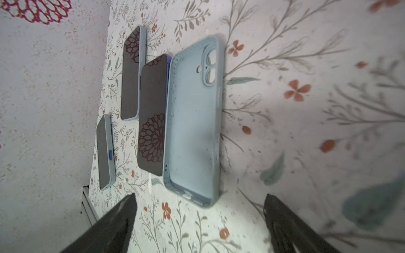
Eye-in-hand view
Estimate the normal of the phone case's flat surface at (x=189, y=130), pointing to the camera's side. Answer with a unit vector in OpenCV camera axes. (-0.67, -0.06, -0.74)
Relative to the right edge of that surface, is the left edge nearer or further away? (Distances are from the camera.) Further away.
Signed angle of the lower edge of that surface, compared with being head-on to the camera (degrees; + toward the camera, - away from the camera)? 4
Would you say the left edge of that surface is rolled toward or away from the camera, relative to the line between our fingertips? Away.
